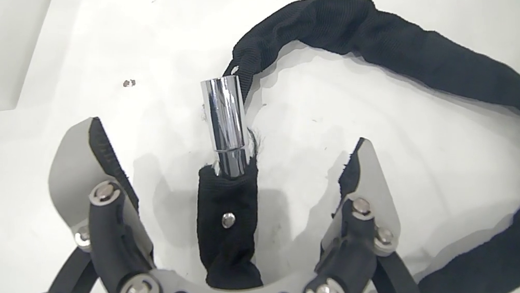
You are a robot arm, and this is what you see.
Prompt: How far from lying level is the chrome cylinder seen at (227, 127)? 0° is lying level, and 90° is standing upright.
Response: 24 deg

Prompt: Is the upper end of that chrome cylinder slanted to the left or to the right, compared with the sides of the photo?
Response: to the left

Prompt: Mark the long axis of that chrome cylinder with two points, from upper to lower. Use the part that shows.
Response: (217, 77) and (237, 177)

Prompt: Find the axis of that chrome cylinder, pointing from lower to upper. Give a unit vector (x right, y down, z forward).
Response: (-0.18, -0.97, -0.13)

